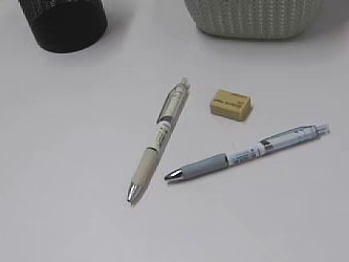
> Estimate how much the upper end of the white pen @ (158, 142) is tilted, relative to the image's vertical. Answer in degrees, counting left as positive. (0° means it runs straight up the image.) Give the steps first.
Ends: upper (185, 79); lower (131, 203)
Result: -24
